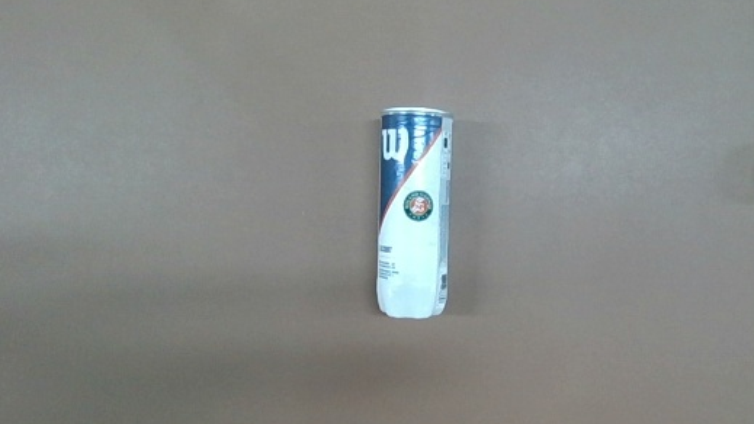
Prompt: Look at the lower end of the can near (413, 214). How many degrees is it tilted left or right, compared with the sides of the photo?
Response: left by 1°

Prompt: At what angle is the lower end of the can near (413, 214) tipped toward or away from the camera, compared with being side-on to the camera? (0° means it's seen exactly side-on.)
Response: away from the camera by 5°

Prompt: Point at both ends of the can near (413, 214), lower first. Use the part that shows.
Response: (412, 317) and (414, 108)

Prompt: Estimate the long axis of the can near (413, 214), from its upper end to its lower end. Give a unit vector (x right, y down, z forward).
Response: [-0.01, 1.00, 0.08]

